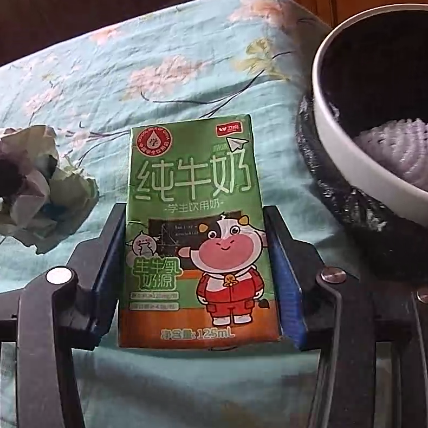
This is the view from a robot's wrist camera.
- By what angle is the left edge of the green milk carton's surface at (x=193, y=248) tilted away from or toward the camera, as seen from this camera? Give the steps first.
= Normal (right, down, forward): x=-0.04, y=-0.33, z=-0.94
Result: 6 degrees away
